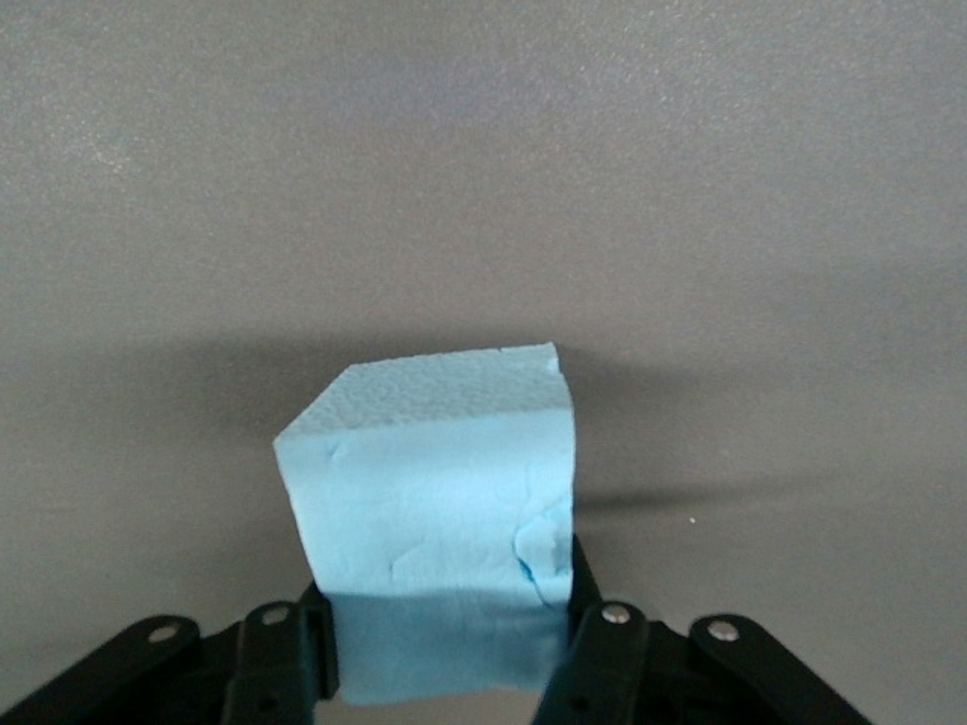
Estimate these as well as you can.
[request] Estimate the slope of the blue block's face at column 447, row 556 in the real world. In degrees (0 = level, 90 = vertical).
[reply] 3 degrees
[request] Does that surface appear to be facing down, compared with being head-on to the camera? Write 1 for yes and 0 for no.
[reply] 1
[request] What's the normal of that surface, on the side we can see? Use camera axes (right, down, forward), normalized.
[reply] (0.00, 0.21, -0.98)
